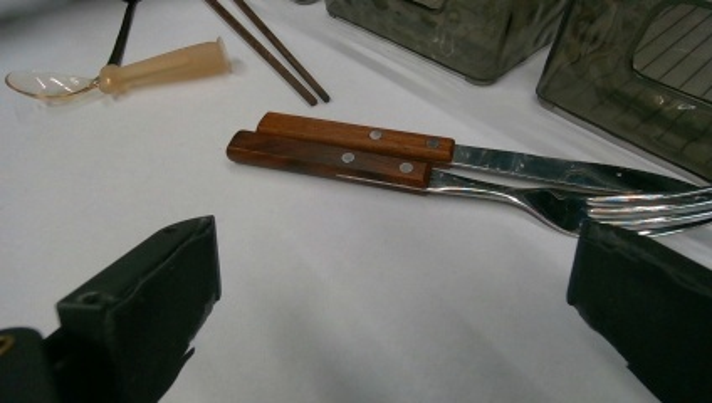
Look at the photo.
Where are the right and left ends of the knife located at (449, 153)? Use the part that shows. (694, 194) and (258, 121)
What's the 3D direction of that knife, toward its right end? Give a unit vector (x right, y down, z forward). [0.96, 0.19, -0.18]
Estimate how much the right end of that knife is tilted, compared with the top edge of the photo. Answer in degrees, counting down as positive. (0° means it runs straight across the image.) 9
